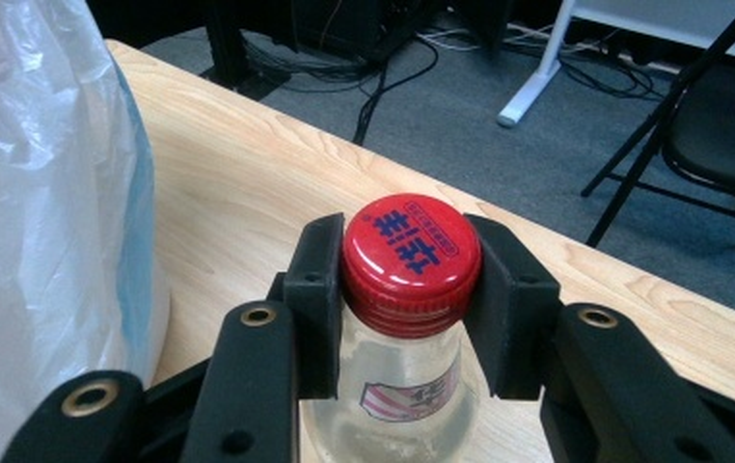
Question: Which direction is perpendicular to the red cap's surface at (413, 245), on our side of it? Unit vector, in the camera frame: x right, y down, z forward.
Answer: (0.05, -0.71, -0.71)

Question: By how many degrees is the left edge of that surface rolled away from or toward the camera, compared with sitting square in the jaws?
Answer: 2° toward

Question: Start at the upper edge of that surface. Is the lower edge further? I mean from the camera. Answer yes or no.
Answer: No

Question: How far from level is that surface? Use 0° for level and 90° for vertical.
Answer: 5°

